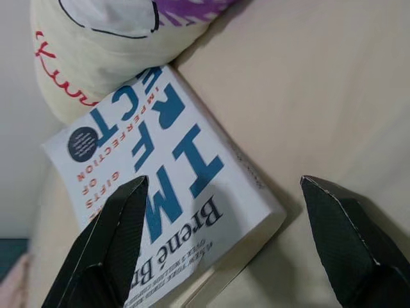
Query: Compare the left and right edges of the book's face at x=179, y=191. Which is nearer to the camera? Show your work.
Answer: Normal (right, down, forward): x=-0.69, y=-0.35, z=-0.63
Result: right
